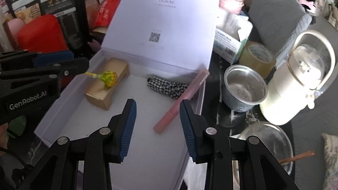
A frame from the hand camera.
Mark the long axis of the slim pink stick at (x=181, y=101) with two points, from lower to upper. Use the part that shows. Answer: (x=155, y=131) and (x=206, y=69)
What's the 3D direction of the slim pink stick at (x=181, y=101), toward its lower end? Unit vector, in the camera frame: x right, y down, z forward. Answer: (-0.65, 0.76, -0.06)
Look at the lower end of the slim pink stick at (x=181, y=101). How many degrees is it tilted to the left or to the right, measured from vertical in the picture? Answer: To the left by 40°.
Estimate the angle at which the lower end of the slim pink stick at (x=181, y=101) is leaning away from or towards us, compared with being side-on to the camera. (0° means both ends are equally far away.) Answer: Towards us by 5°.
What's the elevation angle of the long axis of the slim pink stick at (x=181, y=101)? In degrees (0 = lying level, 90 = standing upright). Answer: 26°.
